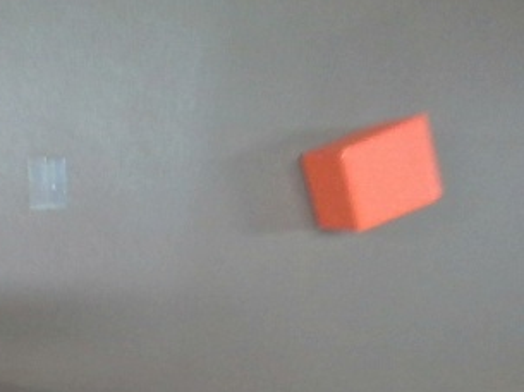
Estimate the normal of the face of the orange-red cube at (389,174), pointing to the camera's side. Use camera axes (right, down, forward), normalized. [0.36, 0.08, -0.93]
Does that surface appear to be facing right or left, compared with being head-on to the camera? right
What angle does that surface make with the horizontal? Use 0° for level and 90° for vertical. 4°
